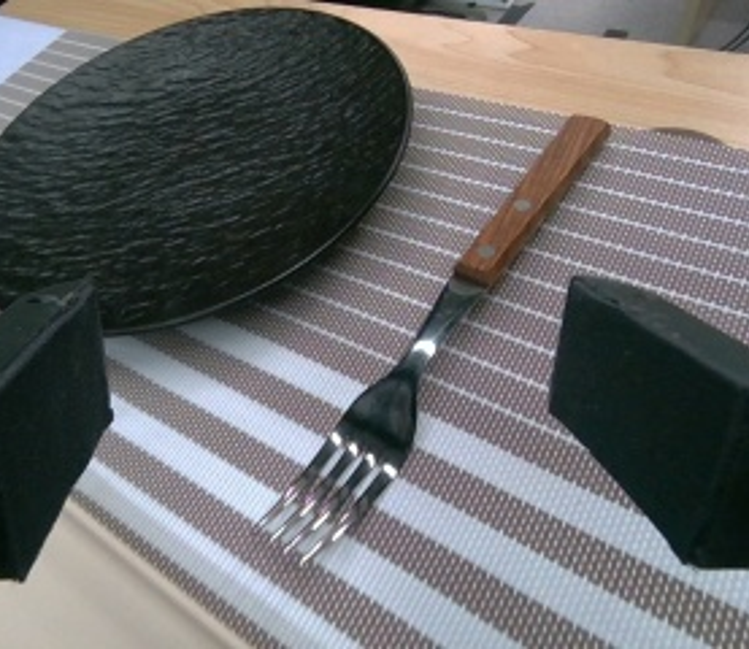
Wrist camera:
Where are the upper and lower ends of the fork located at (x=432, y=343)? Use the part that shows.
(x=585, y=113) and (x=290, y=554)
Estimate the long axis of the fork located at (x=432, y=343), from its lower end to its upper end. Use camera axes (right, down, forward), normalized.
(0.55, -0.78, 0.30)
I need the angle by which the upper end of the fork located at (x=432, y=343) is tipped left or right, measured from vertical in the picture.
Right by 34°
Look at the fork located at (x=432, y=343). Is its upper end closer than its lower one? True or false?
False
